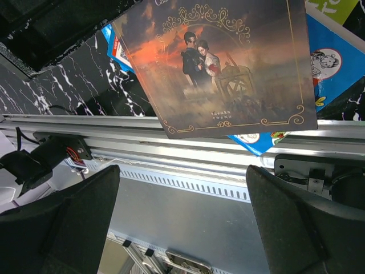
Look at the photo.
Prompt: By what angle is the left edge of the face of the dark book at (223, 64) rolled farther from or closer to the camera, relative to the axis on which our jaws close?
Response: farther by 26 degrees

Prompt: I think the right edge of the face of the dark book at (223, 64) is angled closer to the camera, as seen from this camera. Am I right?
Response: yes

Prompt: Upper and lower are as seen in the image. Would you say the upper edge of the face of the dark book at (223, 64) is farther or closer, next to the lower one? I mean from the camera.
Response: closer

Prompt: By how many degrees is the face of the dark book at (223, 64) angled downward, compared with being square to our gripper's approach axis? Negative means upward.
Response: -7

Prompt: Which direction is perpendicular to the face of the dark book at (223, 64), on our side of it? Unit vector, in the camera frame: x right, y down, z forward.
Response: x=-0.45, y=0.61, z=-0.66

